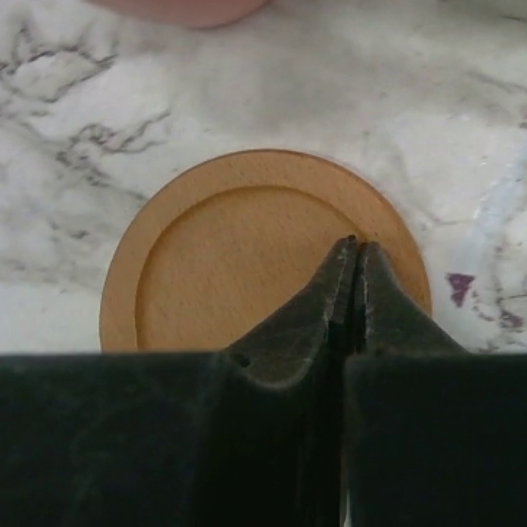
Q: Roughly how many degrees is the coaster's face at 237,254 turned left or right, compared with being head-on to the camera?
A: left by 16°
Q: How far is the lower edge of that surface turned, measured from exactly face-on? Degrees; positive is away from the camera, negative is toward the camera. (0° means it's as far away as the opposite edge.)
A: 6
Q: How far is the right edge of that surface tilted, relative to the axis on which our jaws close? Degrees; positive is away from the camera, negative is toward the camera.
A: -1
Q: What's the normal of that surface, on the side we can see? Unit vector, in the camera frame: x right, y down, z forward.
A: [-0.24, 0.12, -0.96]
